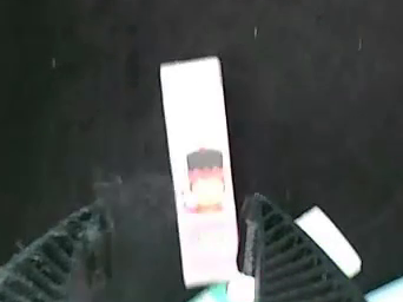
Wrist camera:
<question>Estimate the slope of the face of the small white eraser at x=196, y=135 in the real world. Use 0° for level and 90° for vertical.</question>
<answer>6°.</answer>
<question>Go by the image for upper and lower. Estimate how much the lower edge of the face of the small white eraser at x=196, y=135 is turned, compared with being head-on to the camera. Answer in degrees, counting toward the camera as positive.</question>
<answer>-1</answer>
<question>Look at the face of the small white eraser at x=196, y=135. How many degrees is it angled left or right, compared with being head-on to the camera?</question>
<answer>2° left.</answer>
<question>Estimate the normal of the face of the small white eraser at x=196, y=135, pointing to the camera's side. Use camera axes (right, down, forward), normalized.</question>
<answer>(-0.03, 0.05, -1.00)</answer>
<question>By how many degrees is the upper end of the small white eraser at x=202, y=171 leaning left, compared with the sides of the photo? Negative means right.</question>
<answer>7</answer>
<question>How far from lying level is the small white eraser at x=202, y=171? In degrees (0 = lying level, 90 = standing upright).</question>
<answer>2°.</answer>
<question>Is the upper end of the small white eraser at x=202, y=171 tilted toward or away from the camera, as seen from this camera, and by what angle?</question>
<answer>8° toward.</answer>
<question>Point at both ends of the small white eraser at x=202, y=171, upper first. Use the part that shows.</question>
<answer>x=188, y=60 and x=216, y=285</answer>
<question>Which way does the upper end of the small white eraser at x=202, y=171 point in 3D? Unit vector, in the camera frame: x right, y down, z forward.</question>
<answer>(-0.12, -0.99, -0.09)</answer>
